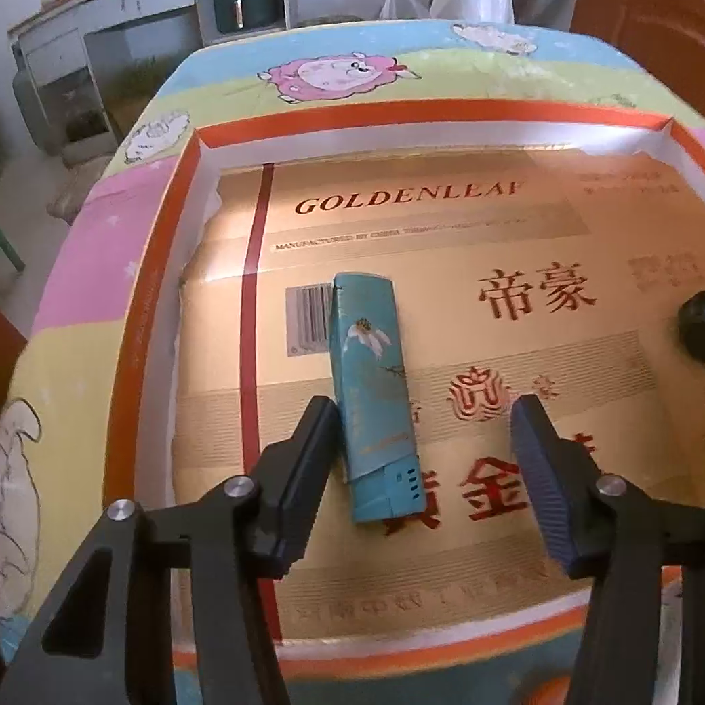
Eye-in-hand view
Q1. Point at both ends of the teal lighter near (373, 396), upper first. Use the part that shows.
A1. (358, 271) and (393, 520)

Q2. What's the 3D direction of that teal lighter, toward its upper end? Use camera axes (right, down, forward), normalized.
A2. [-0.10, -0.90, 0.43]

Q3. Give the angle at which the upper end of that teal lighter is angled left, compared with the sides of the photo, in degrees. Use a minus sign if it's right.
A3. 8

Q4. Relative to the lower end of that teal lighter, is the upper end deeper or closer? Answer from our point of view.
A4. Deeper.

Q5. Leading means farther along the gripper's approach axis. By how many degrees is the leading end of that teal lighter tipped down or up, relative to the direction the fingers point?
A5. Up by 43 degrees.

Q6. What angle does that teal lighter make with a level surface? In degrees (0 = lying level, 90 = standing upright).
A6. 2 degrees.

